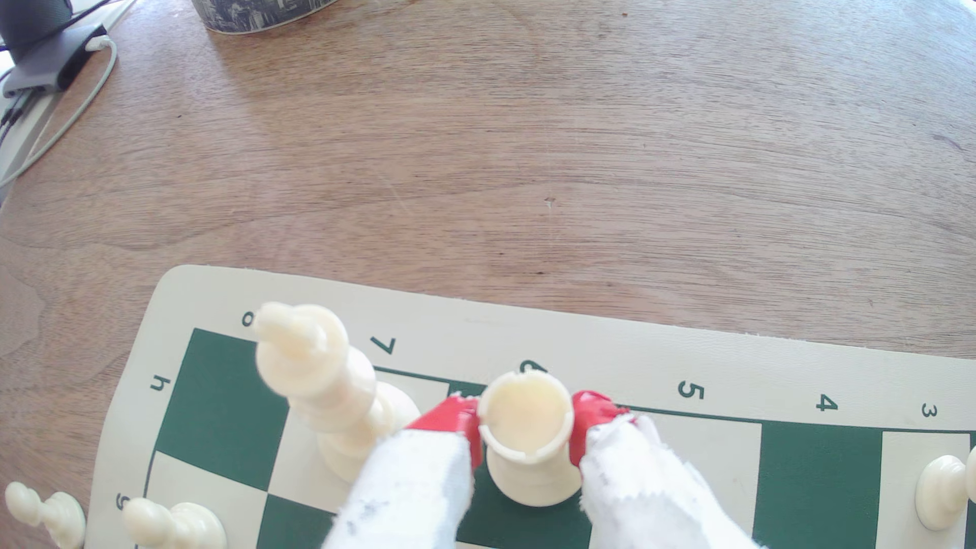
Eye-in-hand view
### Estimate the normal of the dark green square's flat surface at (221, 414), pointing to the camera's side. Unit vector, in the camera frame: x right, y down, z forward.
x=-0.07, y=-0.52, z=-0.85

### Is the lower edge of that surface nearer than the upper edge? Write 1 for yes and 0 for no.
1

